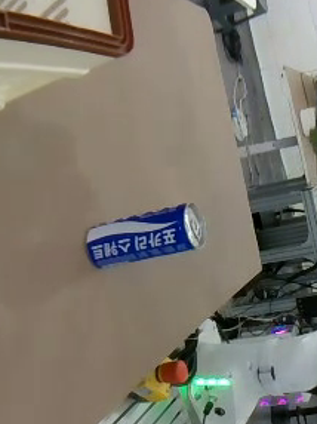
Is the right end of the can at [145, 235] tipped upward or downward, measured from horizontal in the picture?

up

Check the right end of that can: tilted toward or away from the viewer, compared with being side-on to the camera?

toward

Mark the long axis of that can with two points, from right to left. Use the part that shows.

[204, 223] and [87, 249]

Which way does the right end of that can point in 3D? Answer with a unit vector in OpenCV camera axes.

(0.89, -0.19, -0.40)

